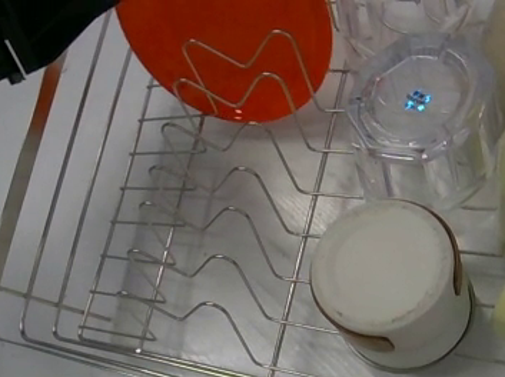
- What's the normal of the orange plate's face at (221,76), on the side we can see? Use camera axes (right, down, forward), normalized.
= x=-0.28, y=0.64, z=-0.71
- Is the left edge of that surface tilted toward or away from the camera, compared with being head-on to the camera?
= Away.
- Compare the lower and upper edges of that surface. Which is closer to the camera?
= Upper.
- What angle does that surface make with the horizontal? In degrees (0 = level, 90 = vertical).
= 63°.
